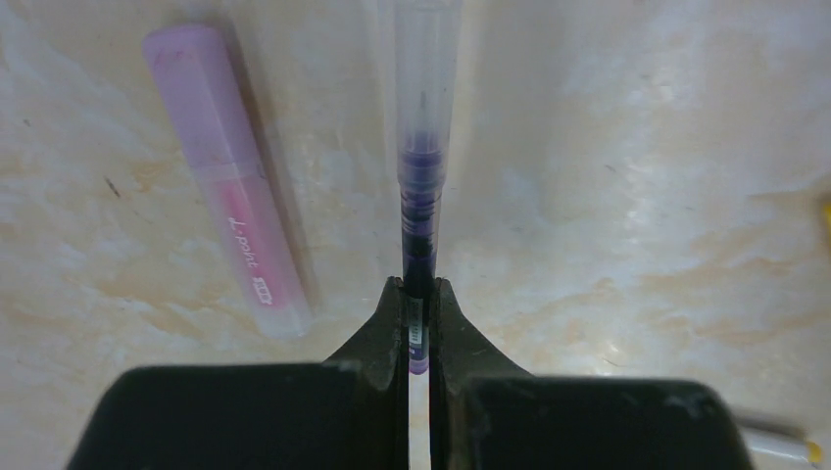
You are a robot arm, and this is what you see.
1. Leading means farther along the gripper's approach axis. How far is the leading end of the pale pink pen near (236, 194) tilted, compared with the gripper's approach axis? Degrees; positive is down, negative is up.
-69
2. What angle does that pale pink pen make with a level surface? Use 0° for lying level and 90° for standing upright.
2°
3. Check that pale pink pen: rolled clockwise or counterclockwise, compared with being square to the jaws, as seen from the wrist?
counterclockwise
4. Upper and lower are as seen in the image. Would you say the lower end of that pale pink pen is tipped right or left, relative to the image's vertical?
right
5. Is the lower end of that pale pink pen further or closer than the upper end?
further
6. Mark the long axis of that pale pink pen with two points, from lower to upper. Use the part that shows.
(290, 339) and (175, 26)
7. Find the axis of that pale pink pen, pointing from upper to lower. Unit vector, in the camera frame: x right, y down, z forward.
(0.14, 0.87, 0.48)
